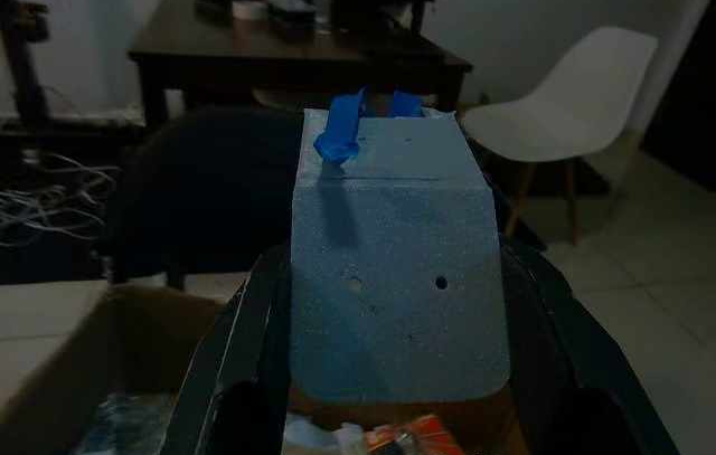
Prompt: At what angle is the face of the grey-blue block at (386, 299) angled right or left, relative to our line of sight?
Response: 7° right

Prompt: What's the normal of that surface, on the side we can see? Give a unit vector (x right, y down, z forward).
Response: [0.07, -0.01, -1.00]

